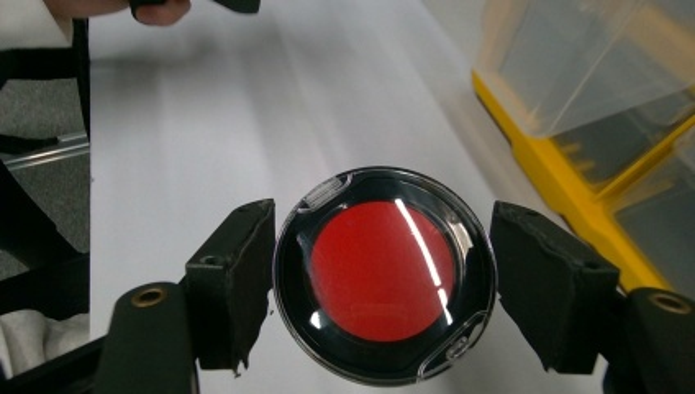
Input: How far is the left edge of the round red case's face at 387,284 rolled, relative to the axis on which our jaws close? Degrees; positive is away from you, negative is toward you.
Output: 2
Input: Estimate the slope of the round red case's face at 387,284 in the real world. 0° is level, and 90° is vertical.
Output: 2 degrees
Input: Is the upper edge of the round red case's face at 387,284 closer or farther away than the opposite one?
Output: Farther away
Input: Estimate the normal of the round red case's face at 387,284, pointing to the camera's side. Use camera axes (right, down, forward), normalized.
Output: x=-0.03, y=-0.47, z=-0.88
